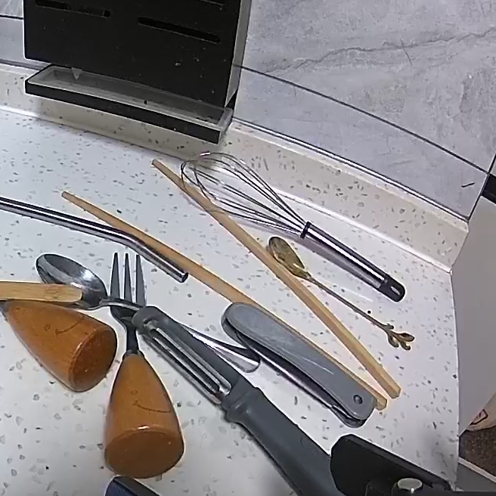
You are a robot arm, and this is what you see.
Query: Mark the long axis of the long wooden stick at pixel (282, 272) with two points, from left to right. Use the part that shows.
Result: (152, 160) and (398, 395)
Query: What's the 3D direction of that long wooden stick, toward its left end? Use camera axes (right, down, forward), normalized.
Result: x=-0.66, y=-0.58, z=0.48
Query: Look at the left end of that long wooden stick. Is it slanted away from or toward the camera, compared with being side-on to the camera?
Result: Away.
